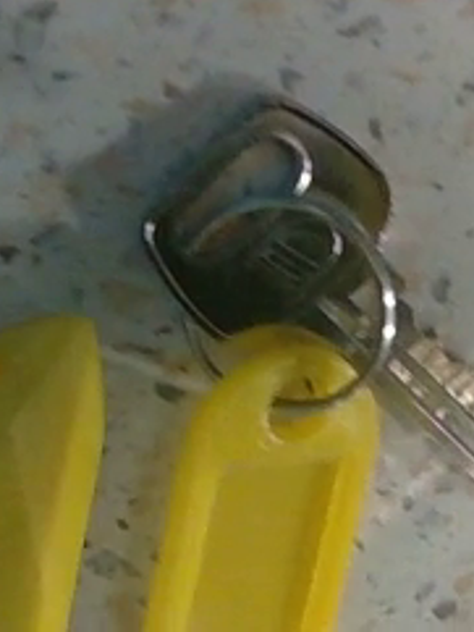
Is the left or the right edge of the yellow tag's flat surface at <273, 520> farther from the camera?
Right.
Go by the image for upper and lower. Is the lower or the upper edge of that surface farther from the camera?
Lower.
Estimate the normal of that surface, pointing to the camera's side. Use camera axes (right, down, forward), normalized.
[0.21, 0.54, -0.82]
